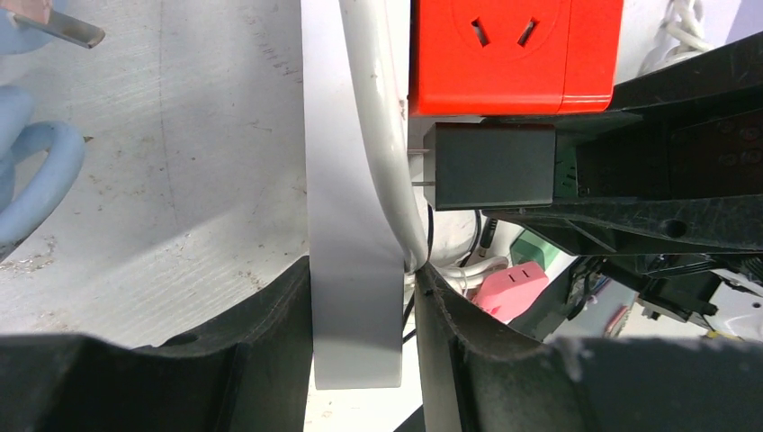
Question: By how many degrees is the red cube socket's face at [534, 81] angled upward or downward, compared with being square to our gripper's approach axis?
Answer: Upward by 35 degrees.

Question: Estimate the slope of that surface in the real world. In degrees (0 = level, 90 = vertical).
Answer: 44 degrees.

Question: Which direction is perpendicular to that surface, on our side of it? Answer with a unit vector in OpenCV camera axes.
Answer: x=-0.04, y=0.26, z=-0.96

